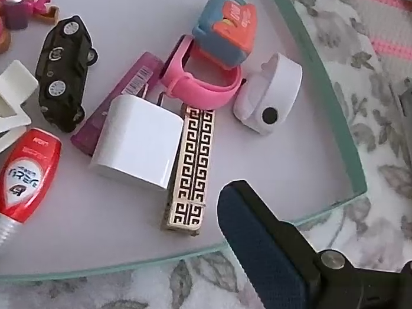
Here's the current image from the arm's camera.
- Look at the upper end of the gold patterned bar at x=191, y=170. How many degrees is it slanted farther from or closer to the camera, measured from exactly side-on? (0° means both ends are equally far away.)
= farther by 17°
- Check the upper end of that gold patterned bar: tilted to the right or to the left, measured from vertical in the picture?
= right
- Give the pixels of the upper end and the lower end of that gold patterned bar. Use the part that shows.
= x=199, y=107 and x=181, y=233
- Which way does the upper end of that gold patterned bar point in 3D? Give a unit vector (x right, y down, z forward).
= [0.10, -0.94, 0.34]
